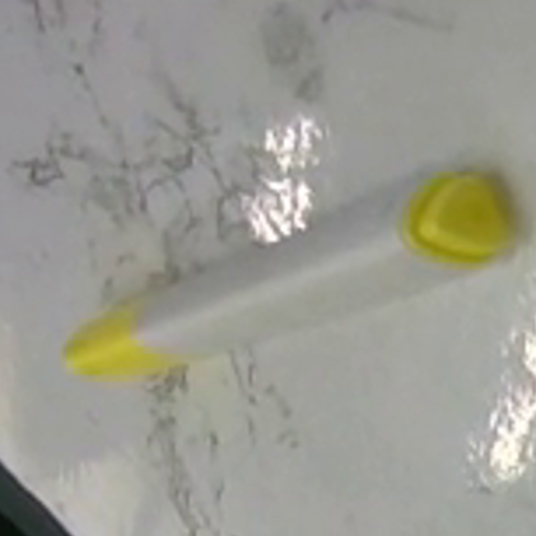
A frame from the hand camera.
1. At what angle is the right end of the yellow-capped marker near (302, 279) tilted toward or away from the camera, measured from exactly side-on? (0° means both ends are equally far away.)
62 degrees toward
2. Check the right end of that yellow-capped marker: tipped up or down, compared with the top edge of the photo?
Up
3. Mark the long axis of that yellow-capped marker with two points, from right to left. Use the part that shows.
(511, 202) and (68, 365)
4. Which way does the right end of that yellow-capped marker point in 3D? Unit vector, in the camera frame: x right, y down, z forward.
[0.44, -0.21, -0.87]
